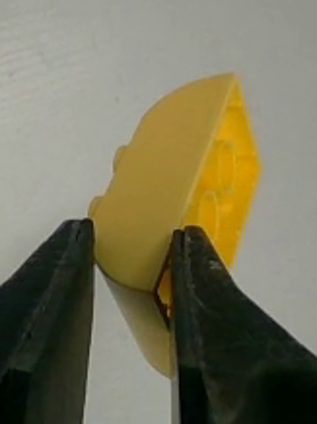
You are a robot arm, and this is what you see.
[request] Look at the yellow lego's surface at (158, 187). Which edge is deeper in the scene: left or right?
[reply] left
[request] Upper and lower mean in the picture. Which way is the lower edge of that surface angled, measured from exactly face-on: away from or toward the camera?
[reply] toward
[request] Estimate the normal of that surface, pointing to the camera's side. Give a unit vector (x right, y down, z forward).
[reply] x=-0.32, y=-0.65, z=-0.69
